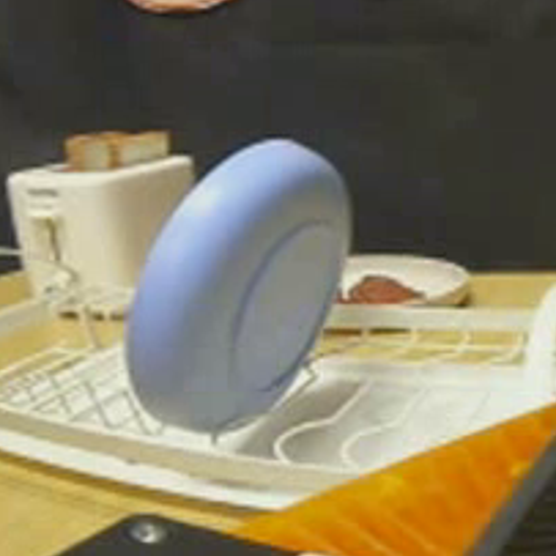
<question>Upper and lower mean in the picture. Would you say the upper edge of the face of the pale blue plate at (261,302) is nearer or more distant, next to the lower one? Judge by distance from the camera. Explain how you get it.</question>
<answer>Normal (right, down, forward): [0.77, 0.33, -0.54]
Result: nearer</answer>
